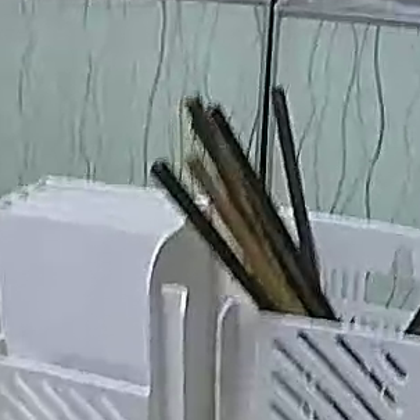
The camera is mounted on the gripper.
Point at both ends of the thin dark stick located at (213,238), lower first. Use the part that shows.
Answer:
(273,315) and (154,162)
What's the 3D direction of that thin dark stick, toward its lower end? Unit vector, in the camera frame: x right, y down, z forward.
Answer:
x=0.55, y=0.71, z=0.44
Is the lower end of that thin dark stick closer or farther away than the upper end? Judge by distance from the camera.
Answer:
Farther away
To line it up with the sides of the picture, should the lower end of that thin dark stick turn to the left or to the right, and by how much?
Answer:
Turn it left by 38°
